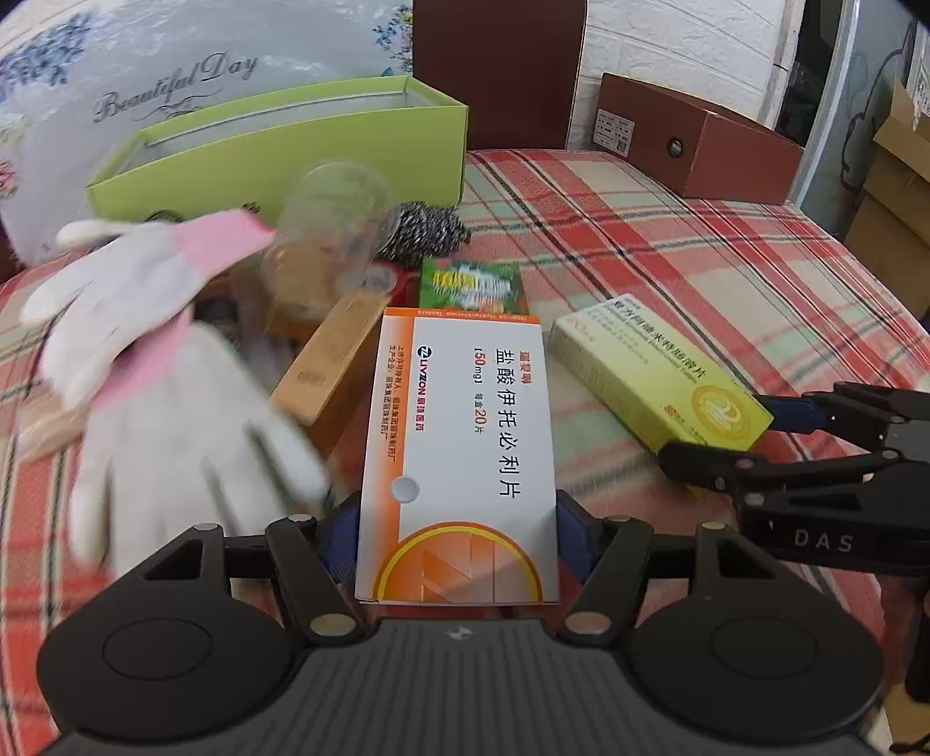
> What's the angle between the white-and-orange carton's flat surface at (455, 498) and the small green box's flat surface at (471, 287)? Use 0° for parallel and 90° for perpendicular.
13°
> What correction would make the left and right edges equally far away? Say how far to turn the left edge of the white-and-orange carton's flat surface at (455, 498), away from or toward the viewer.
turn it 1° away from the viewer
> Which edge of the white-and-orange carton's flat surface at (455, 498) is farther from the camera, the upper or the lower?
the upper edge
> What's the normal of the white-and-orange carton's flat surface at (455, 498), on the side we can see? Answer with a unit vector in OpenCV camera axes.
x=0.04, y=-0.49, z=-0.87
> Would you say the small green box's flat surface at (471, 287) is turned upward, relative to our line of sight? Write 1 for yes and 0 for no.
1
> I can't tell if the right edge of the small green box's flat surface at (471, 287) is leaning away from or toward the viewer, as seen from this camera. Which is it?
away from the viewer
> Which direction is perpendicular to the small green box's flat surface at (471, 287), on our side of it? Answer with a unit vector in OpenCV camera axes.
x=0.12, y=-0.66, z=-0.74
